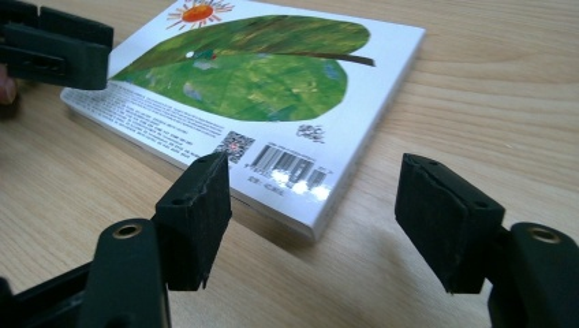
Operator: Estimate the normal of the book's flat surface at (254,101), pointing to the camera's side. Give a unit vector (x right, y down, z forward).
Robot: [-0.15, -0.55, -0.82]
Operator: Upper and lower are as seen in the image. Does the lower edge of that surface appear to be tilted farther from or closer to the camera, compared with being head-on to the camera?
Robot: closer
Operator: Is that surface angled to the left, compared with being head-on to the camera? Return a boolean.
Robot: true
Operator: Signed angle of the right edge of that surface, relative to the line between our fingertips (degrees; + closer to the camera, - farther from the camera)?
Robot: 9
